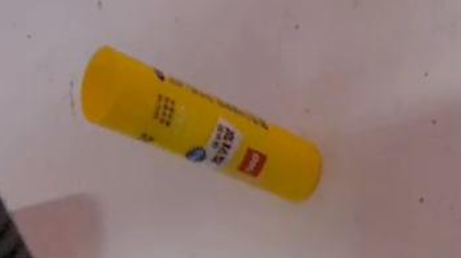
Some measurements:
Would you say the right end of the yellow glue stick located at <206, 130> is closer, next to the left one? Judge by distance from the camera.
No

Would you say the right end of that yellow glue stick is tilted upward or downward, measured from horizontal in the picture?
Down

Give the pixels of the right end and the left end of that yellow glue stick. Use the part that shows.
<318, 180> and <83, 76>

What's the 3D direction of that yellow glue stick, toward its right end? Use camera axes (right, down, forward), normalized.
[0.79, 0.30, 0.54]

